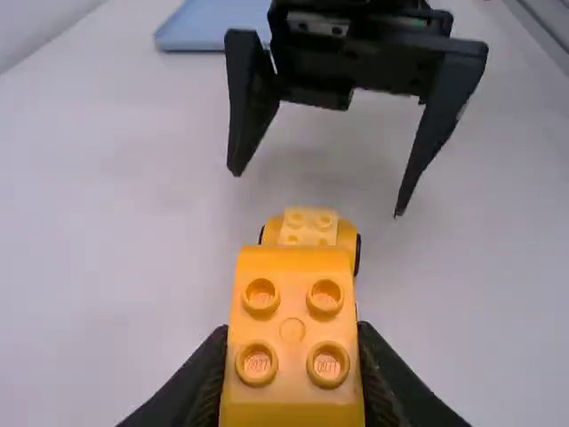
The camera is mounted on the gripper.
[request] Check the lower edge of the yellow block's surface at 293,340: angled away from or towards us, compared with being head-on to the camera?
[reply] Towards.
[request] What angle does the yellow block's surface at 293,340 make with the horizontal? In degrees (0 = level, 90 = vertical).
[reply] 9°.
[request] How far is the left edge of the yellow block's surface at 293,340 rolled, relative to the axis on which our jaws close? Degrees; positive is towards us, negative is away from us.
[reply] -2
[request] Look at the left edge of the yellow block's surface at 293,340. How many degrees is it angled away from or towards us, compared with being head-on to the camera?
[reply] 2° away.
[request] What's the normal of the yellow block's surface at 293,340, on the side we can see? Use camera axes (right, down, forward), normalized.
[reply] x=-0.06, y=-0.55, z=-0.84
